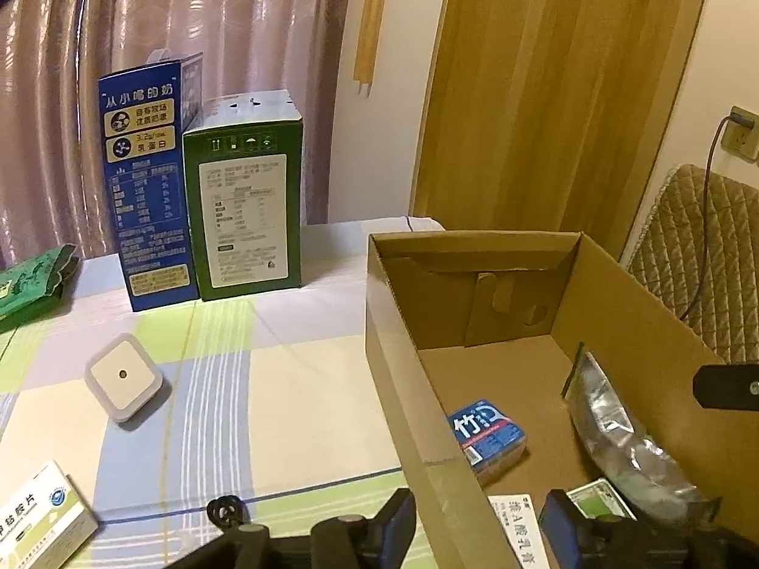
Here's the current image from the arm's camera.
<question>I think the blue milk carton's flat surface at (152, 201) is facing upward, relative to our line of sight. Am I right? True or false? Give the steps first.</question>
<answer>Normal (right, down, forward): x=0.28, y=0.51, z=-0.82
Result: False</answer>
